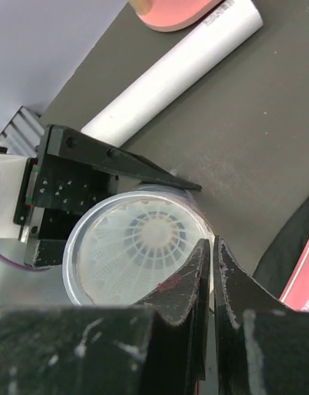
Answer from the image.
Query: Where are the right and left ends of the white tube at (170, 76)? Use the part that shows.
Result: (253, 5) and (93, 143)
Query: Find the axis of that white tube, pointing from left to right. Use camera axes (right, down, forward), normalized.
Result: (0.74, -0.60, -0.32)
